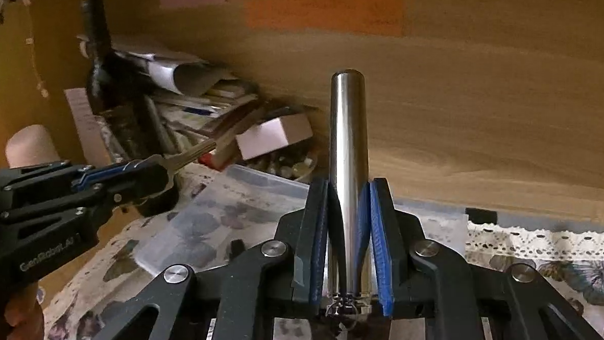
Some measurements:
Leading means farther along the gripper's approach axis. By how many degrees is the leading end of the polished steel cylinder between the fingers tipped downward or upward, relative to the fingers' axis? 39° up
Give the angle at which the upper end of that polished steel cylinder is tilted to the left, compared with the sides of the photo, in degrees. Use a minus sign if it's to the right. 0
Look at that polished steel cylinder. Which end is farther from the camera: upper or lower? upper
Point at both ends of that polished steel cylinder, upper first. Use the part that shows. (348, 70) and (350, 307)
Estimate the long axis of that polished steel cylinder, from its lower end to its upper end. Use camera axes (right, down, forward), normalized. [0.07, -0.90, 0.42]
